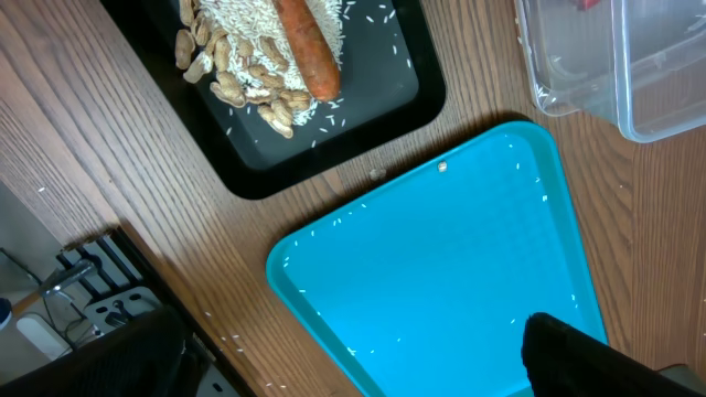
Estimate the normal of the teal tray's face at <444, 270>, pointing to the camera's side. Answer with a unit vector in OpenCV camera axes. [0.11, 0.44, -0.89]
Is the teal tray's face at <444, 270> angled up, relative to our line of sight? no
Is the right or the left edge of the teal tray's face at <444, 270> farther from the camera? the right edge
